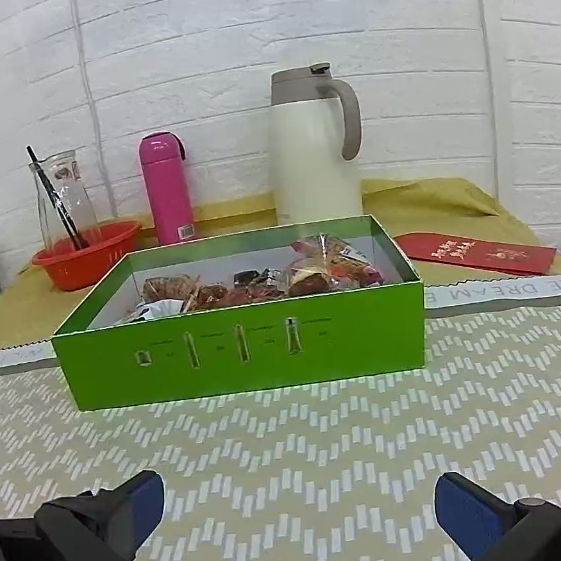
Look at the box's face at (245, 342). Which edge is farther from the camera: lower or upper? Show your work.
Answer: Normal (right, down, forward): (-0.01, 0.36, -0.93)
Result: Lower
